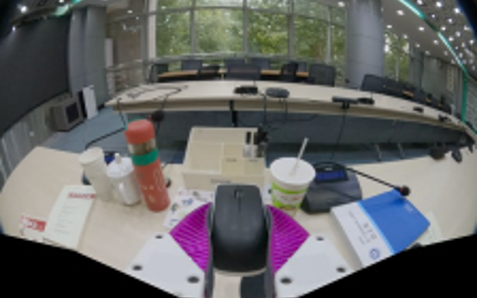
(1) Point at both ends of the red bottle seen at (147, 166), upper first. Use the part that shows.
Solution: (137, 120) and (161, 210)
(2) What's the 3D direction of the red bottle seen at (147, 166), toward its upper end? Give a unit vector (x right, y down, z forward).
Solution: [0.00, -0.89, -0.45]
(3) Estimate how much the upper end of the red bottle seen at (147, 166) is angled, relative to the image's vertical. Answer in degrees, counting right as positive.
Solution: -15
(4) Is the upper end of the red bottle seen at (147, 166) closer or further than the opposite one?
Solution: closer
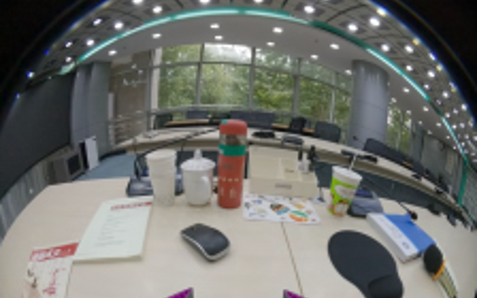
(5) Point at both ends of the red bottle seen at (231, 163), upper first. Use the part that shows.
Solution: (234, 120) and (229, 207)
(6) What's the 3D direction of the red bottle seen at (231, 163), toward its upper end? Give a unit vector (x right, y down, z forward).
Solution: [0.07, -0.98, -0.17]
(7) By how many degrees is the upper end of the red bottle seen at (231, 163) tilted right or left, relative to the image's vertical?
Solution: 3 deg right
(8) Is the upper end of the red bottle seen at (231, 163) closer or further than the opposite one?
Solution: closer
